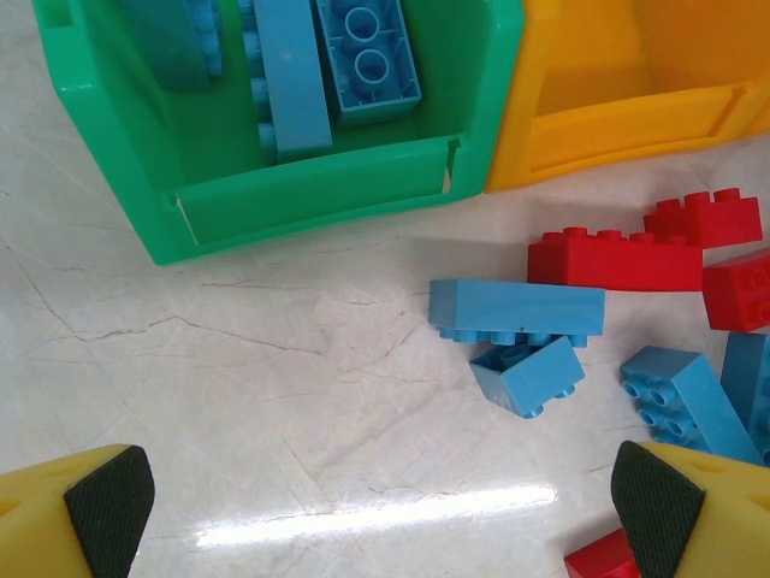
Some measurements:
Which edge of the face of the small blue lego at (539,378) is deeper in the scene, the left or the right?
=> Right.
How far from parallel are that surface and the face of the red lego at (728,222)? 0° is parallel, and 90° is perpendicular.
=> 0 degrees.
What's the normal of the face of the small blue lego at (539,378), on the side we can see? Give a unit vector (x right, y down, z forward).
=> x=0.20, y=-0.01, z=-0.98
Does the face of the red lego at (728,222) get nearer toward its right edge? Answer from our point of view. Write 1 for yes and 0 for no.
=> 0
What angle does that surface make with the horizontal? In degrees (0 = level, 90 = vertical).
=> 1 degree.
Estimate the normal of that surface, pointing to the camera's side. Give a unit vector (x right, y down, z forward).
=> x=0.20, y=-0.01, z=-0.98
